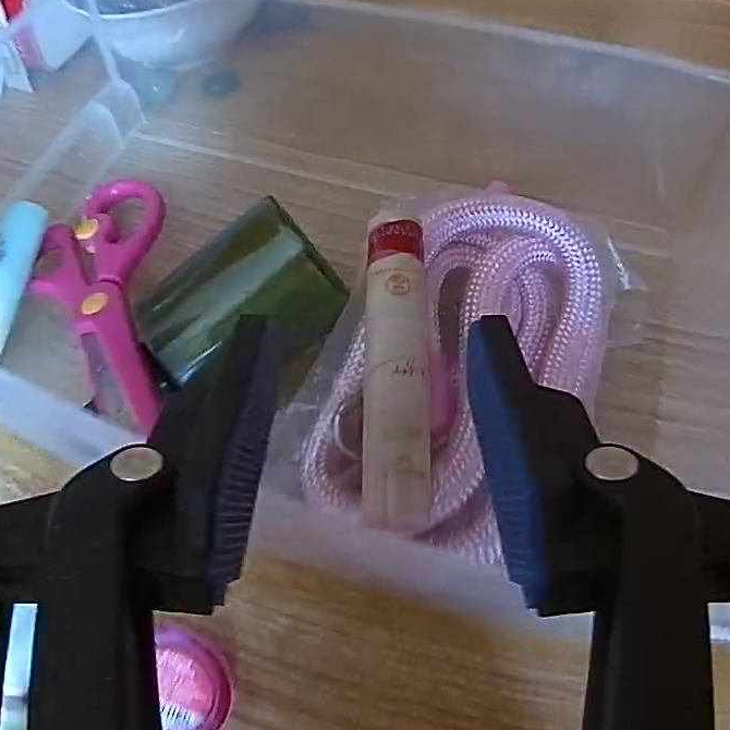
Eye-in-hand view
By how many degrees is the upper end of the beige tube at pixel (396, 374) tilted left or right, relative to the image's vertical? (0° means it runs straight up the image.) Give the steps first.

Ends: upper (393, 211); lower (397, 535)
Result: 1 deg left

